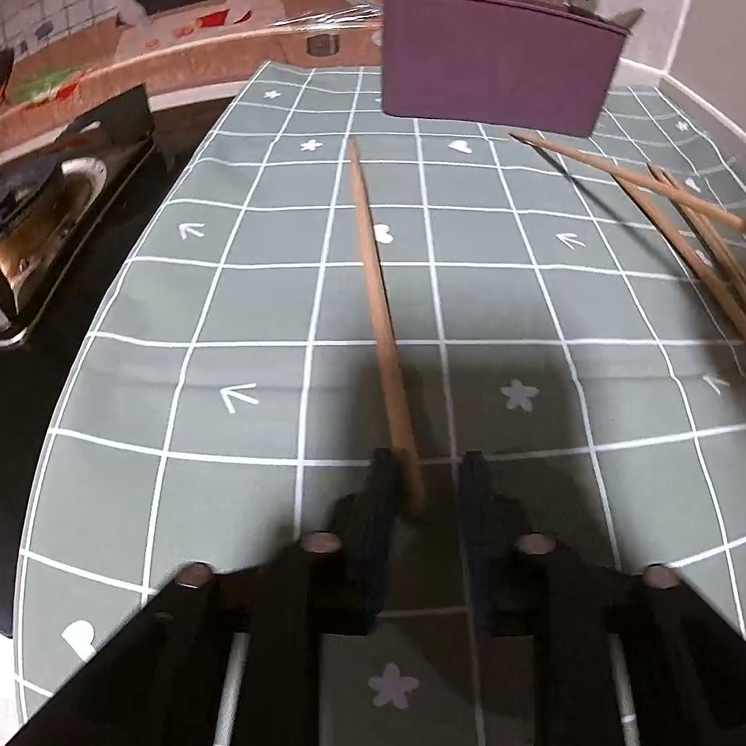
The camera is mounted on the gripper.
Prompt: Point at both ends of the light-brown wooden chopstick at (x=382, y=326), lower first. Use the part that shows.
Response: (x=418, y=514) and (x=351, y=137)

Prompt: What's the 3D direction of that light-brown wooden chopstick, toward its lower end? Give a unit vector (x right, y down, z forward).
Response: (0.13, 0.82, -0.56)

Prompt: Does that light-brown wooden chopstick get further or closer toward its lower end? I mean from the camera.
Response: Closer.

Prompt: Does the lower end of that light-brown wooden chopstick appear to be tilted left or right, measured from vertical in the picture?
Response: Right.

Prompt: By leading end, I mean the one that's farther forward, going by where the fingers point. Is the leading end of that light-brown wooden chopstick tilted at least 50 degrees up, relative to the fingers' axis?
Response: No.

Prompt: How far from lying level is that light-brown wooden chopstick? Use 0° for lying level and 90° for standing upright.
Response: 1 degree.

